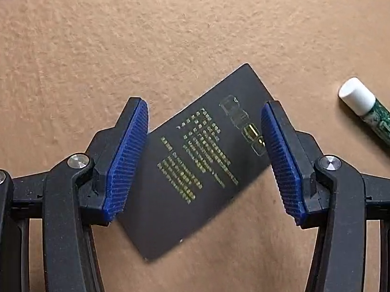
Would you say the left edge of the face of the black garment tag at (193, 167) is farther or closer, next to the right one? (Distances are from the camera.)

closer

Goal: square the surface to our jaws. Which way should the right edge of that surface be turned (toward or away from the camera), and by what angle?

turn it toward the camera by 15 degrees

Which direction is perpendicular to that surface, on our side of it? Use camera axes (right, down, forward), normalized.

[0.24, 0.01, -0.97]

